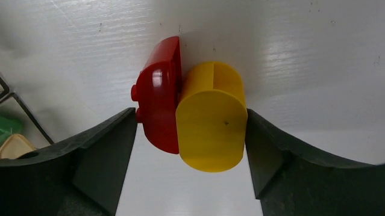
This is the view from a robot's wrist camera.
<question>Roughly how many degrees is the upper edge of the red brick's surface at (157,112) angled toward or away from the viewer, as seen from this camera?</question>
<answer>toward by 39 degrees</answer>
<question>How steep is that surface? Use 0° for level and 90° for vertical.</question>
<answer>4 degrees</answer>
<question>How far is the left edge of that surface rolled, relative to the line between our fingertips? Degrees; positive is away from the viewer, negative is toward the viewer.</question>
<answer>8</answer>
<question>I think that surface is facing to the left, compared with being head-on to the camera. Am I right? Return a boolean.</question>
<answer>true</answer>
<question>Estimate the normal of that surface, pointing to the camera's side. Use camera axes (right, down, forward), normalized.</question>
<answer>(-0.16, 0.60, -0.79)</answer>
